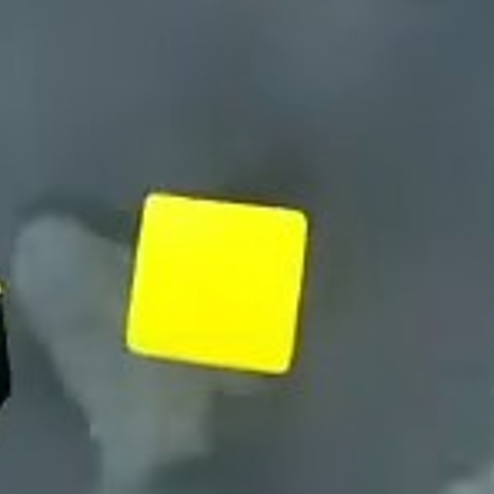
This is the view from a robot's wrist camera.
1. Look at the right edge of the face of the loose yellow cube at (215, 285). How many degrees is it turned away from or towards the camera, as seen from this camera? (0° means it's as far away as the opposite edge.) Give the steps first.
Normal (right, down, forward): (-0.06, -0.08, -0.99)
Result: 6 degrees towards
